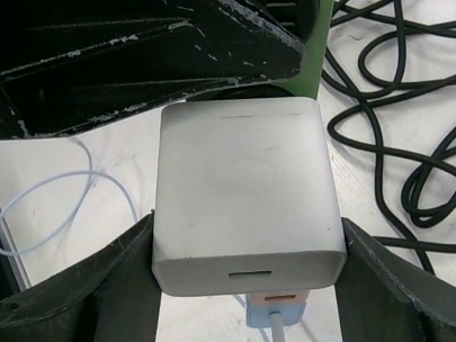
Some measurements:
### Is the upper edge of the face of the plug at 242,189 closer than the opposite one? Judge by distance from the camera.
No.

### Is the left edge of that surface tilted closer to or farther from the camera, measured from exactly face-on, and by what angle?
Farther by 2 degrees.

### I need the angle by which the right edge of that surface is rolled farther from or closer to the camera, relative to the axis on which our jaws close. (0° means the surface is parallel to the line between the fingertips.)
Closer by 1 degree.

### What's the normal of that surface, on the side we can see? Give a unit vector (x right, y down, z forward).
[-0.06, -0.50, -0.86]

